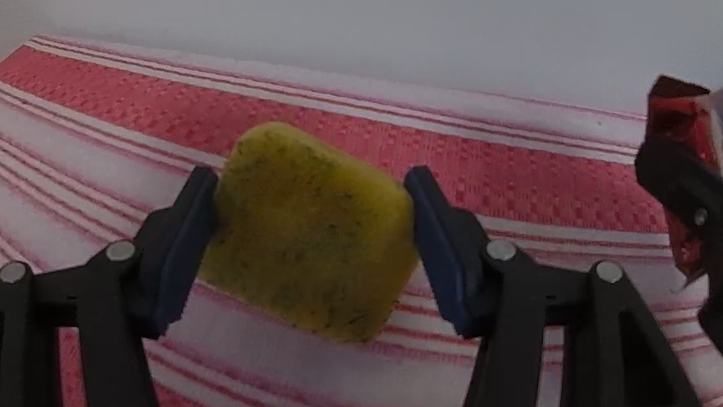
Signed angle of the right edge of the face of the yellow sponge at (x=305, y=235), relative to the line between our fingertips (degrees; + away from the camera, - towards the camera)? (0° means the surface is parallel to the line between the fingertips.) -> -7
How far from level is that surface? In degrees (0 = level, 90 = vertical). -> 47°.
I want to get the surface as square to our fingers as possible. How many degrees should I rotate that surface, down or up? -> Turn it 22° down.
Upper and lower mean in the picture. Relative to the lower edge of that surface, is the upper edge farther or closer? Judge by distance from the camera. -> Closer.
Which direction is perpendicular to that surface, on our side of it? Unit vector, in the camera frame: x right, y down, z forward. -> x=0.02, y=0.22, z=-0.98
